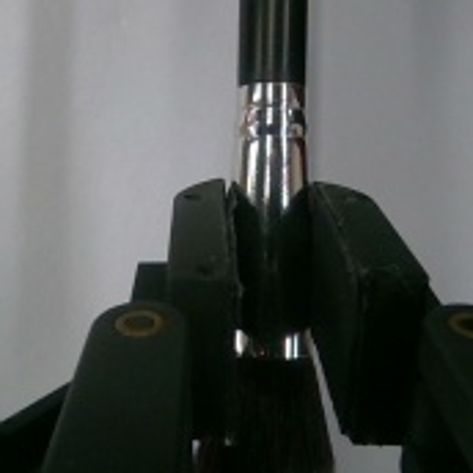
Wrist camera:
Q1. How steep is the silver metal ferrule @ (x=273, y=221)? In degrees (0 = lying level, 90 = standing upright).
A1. 6°.

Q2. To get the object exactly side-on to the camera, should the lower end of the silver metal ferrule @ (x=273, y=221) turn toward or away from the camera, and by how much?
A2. Turn it 3° toward the camera.

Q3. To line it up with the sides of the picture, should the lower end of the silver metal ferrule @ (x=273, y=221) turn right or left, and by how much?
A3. Turn it 1° left.

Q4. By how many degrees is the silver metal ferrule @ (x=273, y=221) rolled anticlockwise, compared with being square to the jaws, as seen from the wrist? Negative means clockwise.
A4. 1

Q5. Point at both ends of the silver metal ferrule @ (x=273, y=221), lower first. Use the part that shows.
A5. (x=275, y=358) and (x=271, y=83)

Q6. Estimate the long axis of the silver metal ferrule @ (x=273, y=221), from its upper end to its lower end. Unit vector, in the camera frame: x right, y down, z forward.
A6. [0.02, 1.00, 0.08]

